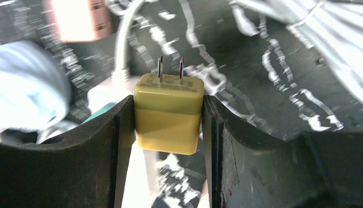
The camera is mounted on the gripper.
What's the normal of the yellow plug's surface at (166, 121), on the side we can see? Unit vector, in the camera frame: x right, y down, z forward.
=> (-0.12, 0.53, -0.84)
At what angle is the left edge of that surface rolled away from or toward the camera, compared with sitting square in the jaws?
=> 8° away
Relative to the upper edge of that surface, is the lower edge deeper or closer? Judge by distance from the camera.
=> Deeper
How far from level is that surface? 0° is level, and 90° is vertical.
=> 14°
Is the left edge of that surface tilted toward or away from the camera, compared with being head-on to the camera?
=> Away
